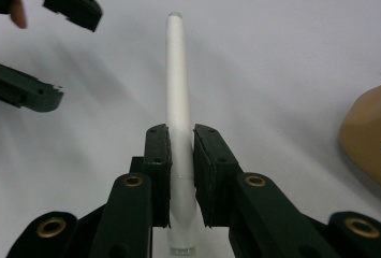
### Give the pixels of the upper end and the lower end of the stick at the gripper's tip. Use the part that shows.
(172, 12) and (186, 255)

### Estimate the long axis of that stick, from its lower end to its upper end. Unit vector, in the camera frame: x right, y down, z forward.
(-0.07, -0.90, 0.44)

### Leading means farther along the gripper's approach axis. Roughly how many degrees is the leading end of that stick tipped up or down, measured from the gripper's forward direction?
up by 46°

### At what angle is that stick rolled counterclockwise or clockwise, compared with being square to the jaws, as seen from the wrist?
counterclockwise by 1°

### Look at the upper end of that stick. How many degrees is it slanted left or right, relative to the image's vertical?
left by 3°

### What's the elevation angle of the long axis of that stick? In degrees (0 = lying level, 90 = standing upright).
3°

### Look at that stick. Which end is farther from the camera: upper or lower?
upper

